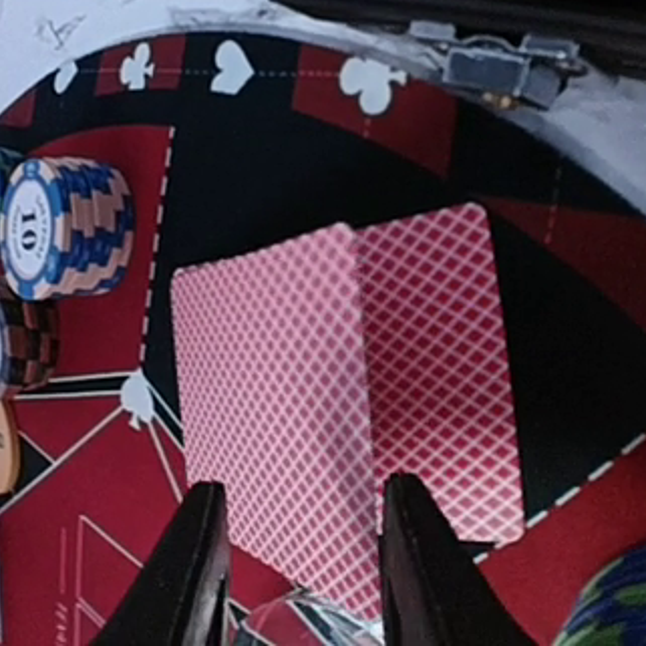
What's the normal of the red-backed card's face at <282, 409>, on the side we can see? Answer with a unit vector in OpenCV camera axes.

[-0.73, 0.02, -0.68]

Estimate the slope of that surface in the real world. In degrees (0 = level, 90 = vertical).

8°.

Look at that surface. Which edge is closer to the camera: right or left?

The right edge.

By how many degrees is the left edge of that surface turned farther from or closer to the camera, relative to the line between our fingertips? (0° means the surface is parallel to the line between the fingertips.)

49° farther from the camera.

